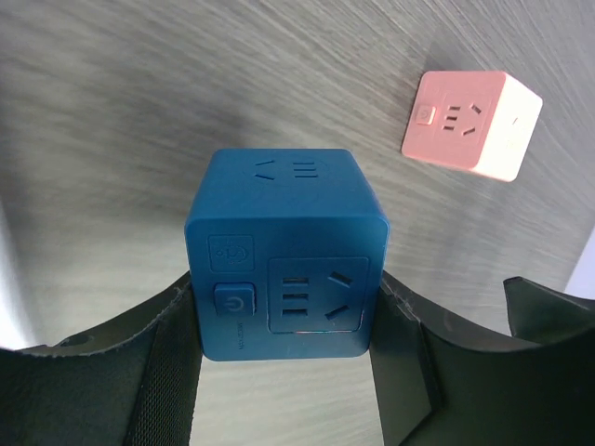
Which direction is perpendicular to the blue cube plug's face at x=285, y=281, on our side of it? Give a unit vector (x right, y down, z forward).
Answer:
(0.08, 0.46, -0.88)
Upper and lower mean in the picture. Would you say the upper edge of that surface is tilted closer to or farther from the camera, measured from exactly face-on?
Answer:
Closer.
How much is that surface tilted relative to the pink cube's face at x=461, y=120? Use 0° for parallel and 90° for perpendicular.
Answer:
62°.
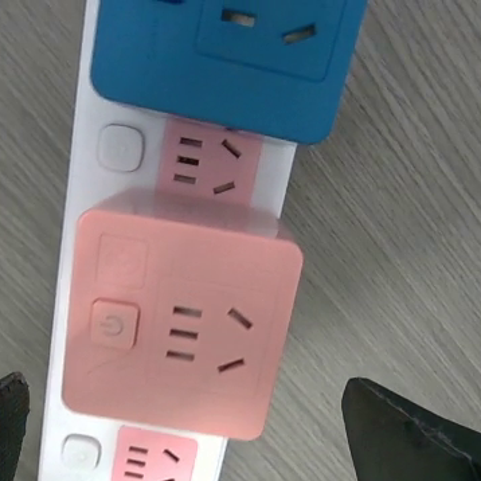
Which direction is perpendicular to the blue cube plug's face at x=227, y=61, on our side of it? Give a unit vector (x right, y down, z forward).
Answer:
(0.05, 0.19, -0.98)
